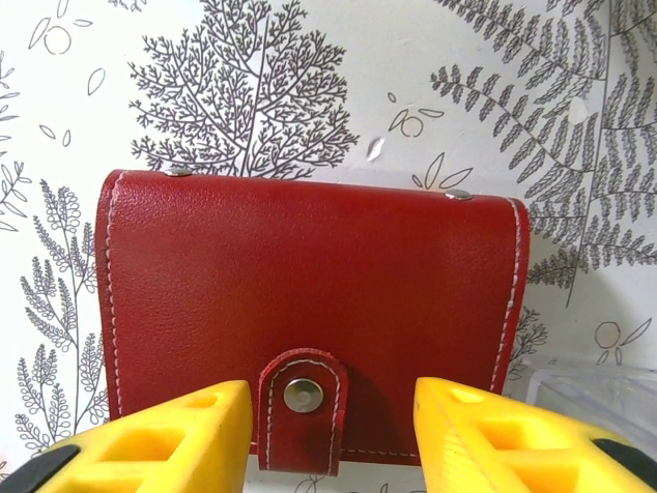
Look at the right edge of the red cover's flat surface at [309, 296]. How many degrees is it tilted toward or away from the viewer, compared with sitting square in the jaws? 0°.
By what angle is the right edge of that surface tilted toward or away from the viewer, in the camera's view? Toward the viewer by 3°.
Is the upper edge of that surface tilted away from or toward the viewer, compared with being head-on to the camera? Toward the viewer.
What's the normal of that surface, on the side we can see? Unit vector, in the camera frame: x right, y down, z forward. [0.00, 0.13, -0.99]
